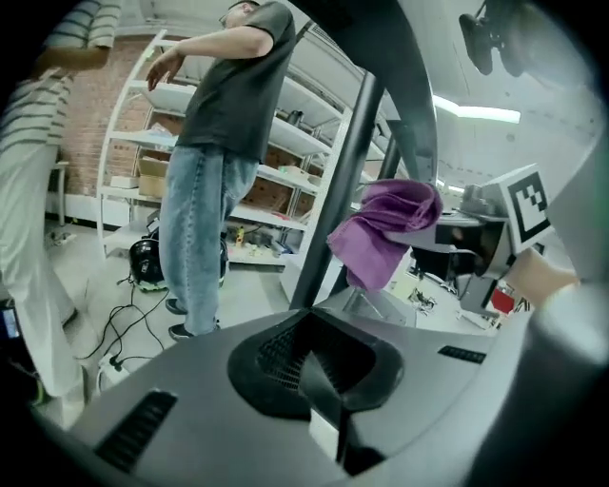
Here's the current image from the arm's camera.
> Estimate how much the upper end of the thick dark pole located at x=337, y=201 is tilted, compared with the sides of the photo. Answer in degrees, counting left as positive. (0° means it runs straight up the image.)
-18
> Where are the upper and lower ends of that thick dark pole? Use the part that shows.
x=375, y=74 and x=297, y=311
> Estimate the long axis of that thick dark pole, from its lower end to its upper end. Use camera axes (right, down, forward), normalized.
x=0.30, y=-0.92, z=-0.27
